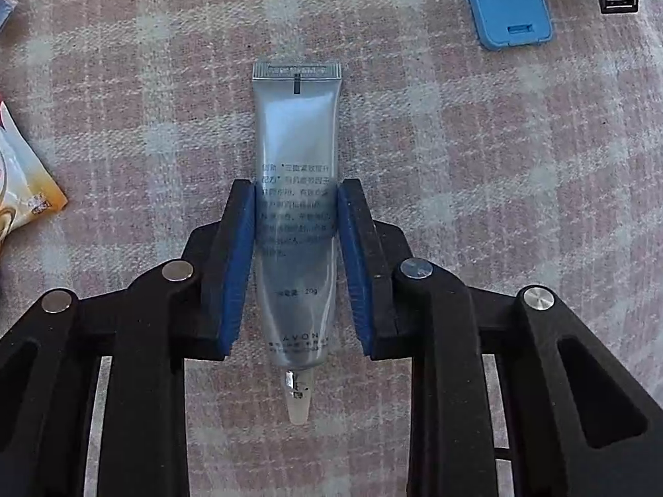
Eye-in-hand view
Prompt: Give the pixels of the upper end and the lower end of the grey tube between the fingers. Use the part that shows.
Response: (295,62) and (295,423)

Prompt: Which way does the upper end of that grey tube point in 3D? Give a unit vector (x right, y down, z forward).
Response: [0.00, -0.98, -0.21]

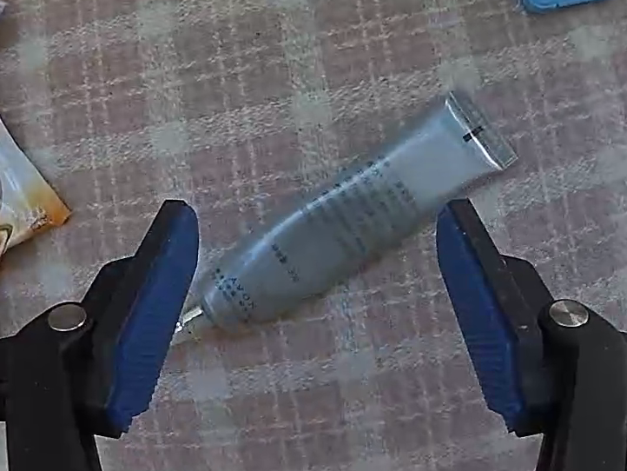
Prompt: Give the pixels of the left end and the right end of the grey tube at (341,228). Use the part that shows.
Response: (186,328) and (489,118)

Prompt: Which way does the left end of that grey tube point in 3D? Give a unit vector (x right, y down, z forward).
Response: [-0.82, 0.57, 0.06]

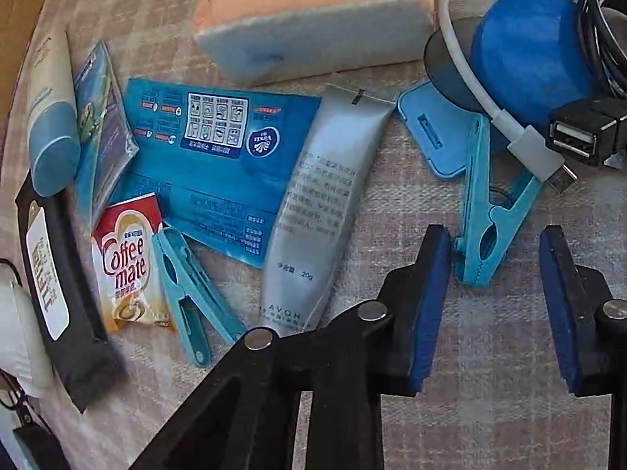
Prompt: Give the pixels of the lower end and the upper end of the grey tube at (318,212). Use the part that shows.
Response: (283,336) and (365,90)

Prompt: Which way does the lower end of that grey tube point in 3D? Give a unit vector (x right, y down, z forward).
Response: [-0.33, 0.94, 0.13]

